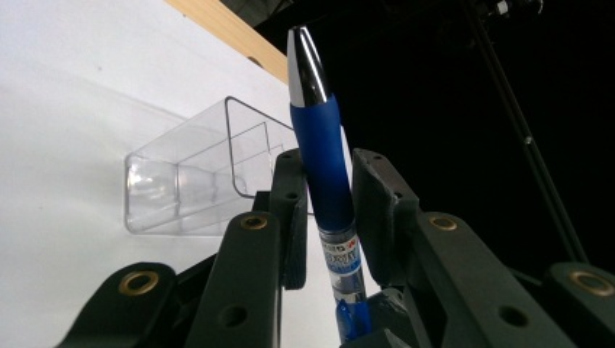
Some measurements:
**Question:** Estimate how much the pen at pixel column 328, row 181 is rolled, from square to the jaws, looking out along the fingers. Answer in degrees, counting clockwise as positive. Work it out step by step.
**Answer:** Ends: lower column 360, row 339; upper column 296, row 27
Axis, upper to lower (right, down, forward): (0.20, 0.83, 0.52)
Fingers: (0.00, -0.30, 0.95)
Result: -12

